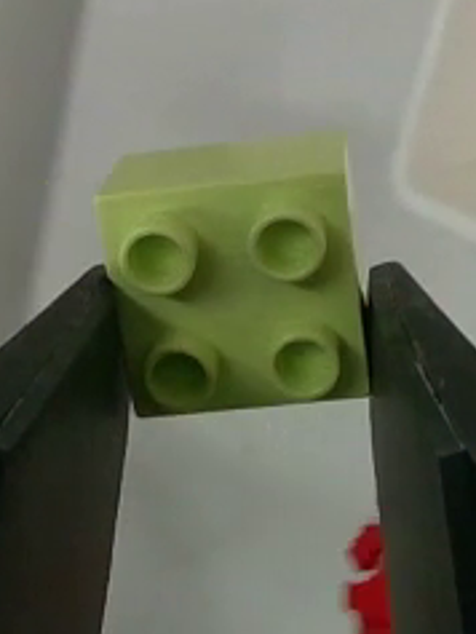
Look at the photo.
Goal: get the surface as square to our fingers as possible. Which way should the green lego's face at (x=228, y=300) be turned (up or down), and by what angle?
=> turn it 39° down
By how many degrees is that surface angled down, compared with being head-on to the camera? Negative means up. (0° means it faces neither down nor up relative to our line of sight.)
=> 20
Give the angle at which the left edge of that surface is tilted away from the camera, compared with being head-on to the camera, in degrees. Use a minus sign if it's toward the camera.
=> 4
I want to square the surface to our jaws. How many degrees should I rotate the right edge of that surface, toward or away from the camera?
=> turn it 1° away from the camera
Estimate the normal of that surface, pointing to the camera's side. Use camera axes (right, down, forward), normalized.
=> x=-0.06, y=0.35, z=-0.93
